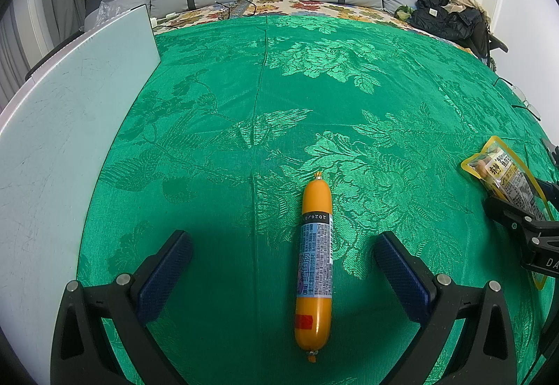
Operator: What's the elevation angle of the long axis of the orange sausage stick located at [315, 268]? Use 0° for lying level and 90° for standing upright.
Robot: 1°
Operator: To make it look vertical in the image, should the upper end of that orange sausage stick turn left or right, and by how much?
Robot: turn it 1° left
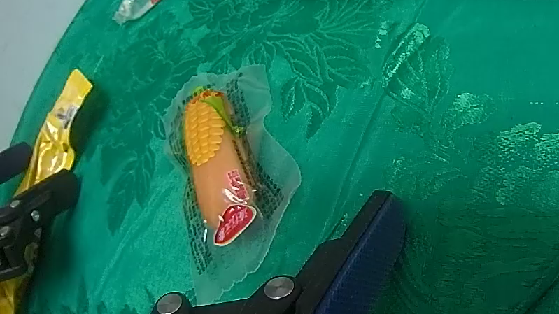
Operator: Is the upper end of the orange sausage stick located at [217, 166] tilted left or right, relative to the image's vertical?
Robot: left
